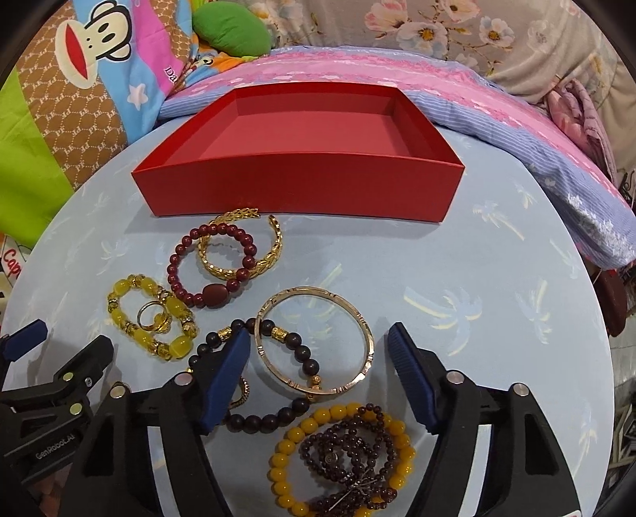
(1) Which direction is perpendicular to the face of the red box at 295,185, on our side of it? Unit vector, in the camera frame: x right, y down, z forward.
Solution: x=-0.08, y=0.80, z=-0.59
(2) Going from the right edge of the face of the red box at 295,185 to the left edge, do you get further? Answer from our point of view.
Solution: Yep
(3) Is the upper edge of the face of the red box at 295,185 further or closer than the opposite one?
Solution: Closer
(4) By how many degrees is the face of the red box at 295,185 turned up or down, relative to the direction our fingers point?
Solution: 41° down
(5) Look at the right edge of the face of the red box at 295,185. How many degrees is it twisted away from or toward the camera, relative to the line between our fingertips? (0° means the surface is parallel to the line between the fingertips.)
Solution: 4° toward
